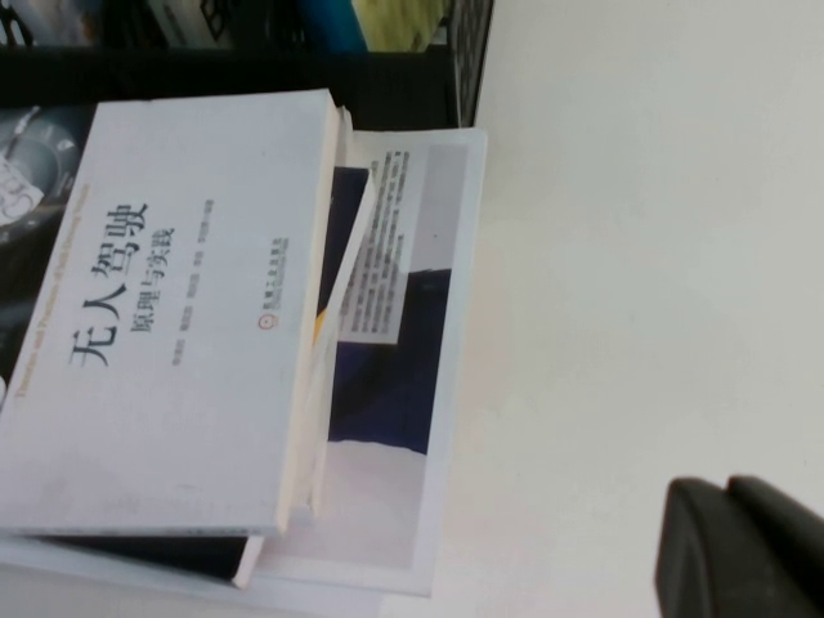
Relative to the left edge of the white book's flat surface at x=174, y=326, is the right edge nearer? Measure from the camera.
Yes
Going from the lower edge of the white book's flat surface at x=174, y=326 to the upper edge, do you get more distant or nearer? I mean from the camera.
More distant
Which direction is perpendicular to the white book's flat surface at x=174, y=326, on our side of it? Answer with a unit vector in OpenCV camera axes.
[-0.12, -0.52, -0.85]
